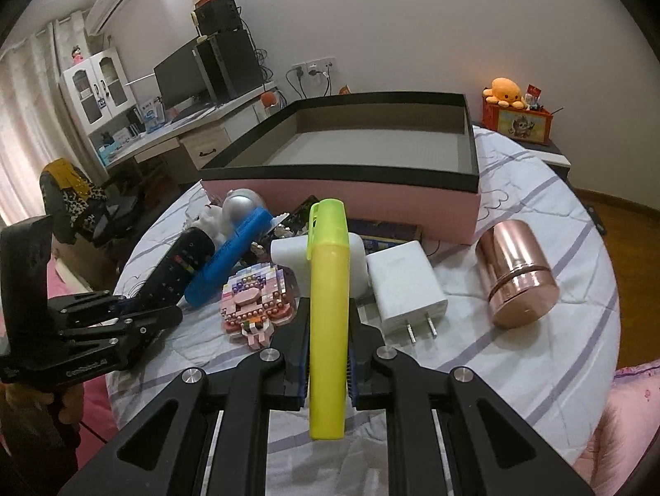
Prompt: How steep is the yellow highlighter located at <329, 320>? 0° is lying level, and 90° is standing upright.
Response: 22°

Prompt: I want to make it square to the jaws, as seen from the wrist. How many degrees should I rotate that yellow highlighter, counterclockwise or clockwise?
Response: turn it 3° counterclockwise

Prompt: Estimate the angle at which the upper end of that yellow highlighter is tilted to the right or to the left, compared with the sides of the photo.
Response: 2° to the right

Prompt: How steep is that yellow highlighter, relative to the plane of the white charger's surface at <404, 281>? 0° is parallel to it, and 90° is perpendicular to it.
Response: 21°

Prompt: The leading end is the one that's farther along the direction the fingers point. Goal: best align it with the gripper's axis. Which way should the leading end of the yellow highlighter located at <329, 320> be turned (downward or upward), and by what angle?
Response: turn it 53° downward

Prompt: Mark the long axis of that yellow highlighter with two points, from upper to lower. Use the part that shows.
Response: <333, 198> and <325, 439>

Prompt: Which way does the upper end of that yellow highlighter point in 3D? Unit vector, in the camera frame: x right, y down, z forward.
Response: [0.03, -0.93, 0.36]

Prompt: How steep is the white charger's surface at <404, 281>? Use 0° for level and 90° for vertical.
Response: 2°

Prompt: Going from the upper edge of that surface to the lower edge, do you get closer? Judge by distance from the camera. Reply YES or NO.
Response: YES

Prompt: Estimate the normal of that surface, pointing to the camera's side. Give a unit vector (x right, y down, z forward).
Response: [-0.25, -0.66, -0.71]

